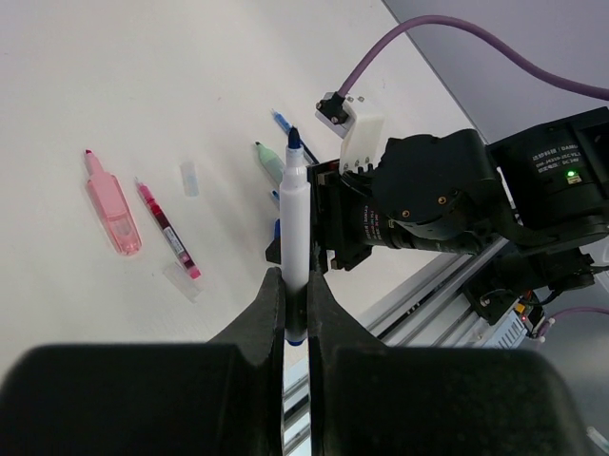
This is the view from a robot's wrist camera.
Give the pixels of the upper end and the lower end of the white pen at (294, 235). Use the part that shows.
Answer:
(294, 127) and (295, 344)
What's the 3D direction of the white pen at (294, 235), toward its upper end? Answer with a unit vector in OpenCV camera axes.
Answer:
x=0.01, y=-0.84, z=-0.55
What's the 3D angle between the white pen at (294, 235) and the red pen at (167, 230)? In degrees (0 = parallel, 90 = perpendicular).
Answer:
53°.
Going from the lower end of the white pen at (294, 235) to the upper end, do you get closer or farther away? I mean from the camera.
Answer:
Closer.
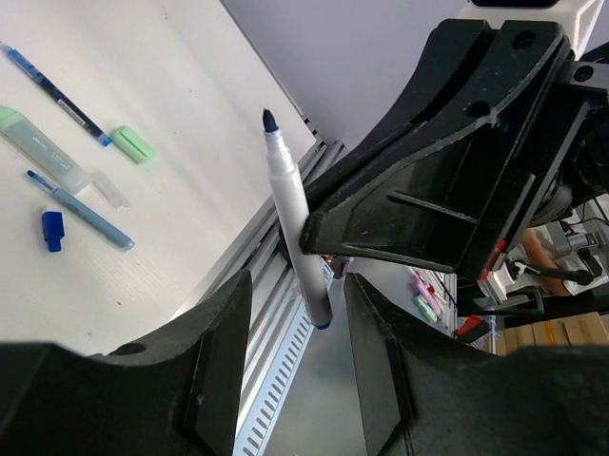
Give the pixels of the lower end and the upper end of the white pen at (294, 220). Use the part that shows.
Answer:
(321, 329) and (266, 109)
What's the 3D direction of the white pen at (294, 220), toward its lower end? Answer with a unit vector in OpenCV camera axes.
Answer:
x=0.20, y=0.83, z=0.52
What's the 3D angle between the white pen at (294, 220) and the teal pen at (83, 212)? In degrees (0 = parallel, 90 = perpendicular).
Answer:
29°.
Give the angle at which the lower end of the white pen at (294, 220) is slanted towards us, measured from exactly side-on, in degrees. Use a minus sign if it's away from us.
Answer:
-33
